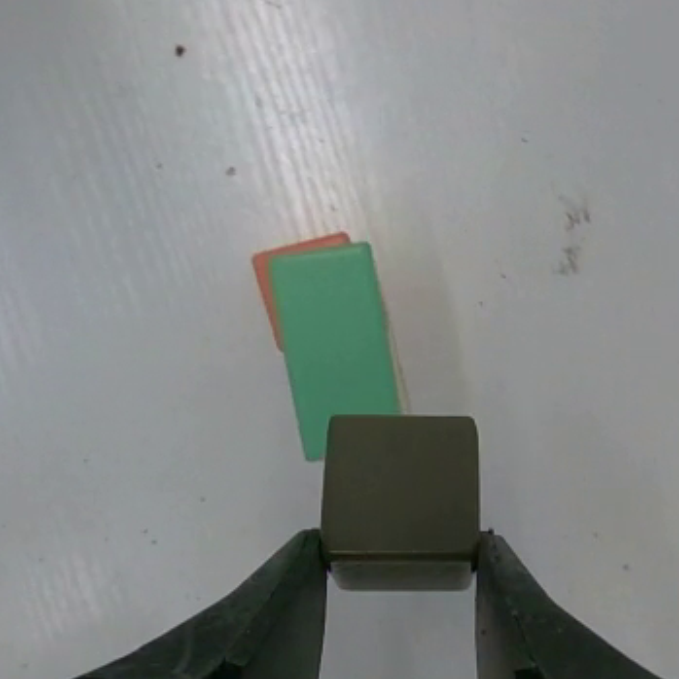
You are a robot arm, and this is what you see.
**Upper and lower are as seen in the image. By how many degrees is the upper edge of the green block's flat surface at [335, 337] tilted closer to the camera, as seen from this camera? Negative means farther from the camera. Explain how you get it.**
Normal (right, down, forward): [-0.04, 0.01, -1.00]
Result: 0

